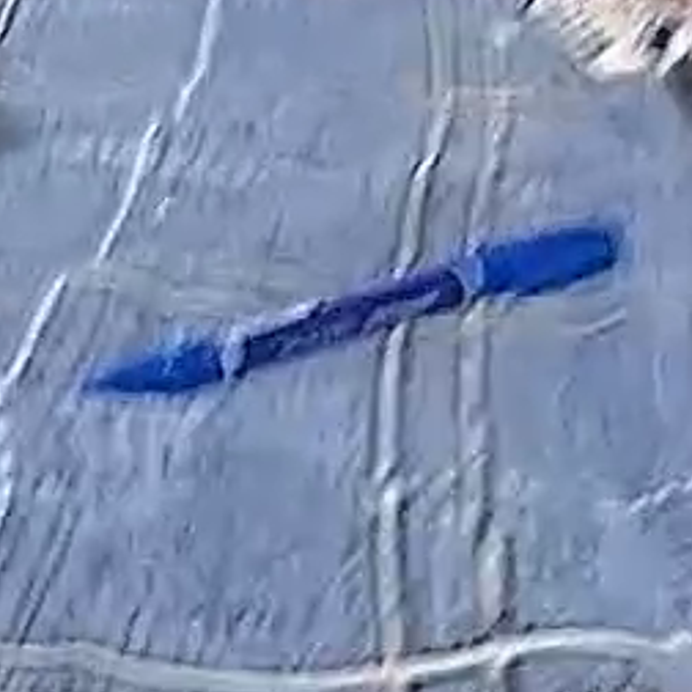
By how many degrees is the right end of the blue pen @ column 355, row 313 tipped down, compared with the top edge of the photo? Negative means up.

-17

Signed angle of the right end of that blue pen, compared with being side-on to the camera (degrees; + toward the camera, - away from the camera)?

-38

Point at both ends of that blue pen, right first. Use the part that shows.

column 623, row 238 and column 92, row 402

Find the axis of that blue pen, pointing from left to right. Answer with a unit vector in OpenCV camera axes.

x=0.76, y=-0.27, z=0.59

